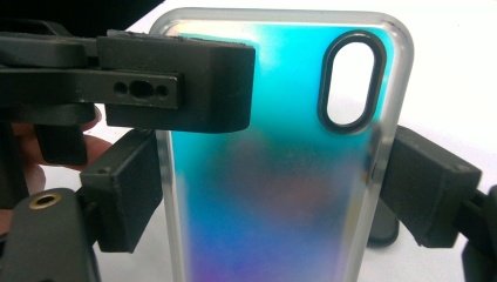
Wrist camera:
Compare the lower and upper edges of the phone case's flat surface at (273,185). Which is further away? The lower edge
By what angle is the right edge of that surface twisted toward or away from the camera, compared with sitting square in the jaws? 2 deg toward the camera
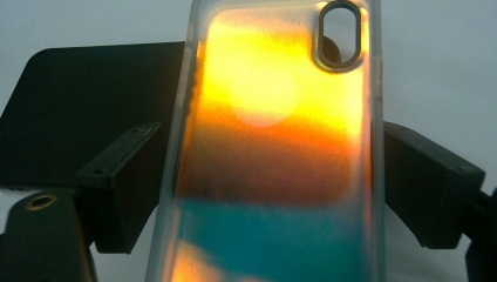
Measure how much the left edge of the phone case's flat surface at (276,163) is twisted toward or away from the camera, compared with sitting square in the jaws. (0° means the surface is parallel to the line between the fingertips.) 8 deg away from the camera
